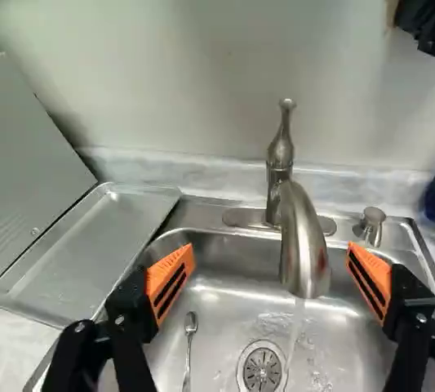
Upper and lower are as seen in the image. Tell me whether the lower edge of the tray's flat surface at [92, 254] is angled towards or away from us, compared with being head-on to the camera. Towards us.
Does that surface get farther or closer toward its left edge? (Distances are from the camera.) Farther.
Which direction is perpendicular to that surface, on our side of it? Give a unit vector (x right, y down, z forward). (-0.18, -0.73, -0.66)
